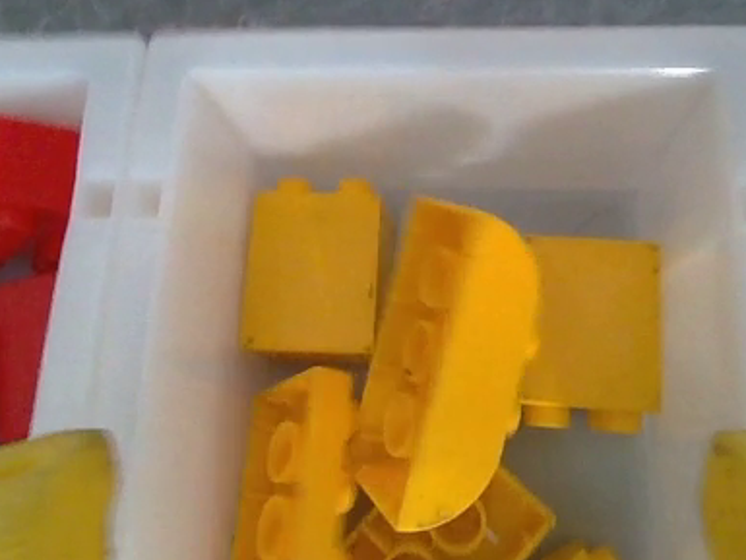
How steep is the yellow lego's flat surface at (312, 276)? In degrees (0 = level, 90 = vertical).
0°
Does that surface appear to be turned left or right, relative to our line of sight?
left
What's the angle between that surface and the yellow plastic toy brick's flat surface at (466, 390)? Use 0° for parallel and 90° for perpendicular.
50°
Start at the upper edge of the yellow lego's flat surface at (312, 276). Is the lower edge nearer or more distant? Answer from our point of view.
nearer
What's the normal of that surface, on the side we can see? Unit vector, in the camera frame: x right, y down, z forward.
(-0.15, -0.17, -0.97)
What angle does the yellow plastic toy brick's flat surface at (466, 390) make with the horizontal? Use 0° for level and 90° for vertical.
50°
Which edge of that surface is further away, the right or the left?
right
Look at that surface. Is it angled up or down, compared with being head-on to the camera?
down
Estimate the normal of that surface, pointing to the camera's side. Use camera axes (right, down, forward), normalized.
(0.58, 0.21, -0.78)
